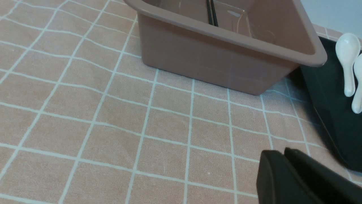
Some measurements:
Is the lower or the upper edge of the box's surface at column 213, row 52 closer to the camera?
the upper edge
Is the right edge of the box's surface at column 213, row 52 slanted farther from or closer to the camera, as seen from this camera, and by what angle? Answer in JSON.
{"direction": "closer", "degrees": 8}
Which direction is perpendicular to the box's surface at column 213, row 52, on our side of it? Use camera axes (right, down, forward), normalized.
(-0.16, 0.87, -0.47)
